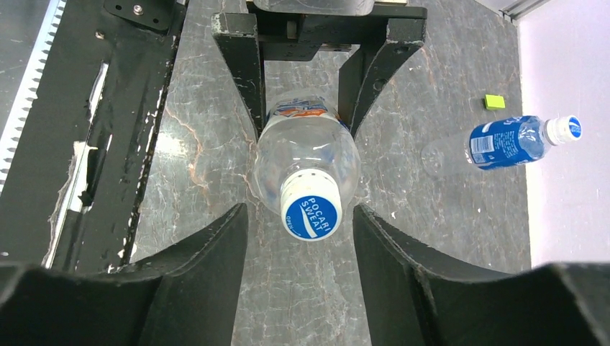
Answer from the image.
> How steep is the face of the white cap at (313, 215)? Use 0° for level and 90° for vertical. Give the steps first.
Normal (right, down, forward): [0.08, 0.26, -0.96]
Up: [0.42, -0.16, -0.89]
Result: 32°
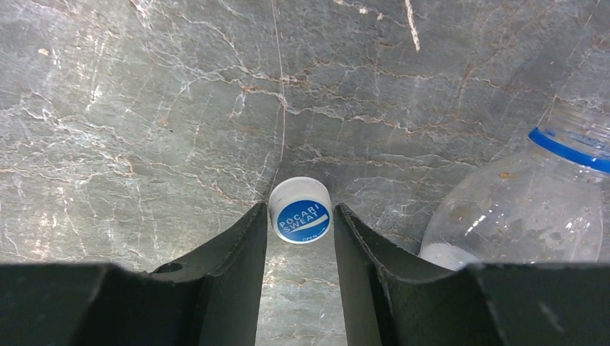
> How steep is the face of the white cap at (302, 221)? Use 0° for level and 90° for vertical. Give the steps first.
Normal (right, down, forward): [0.15, 0.46, -0.87]
Up: [0.12, 0.52, -0.84]
Result: 4°
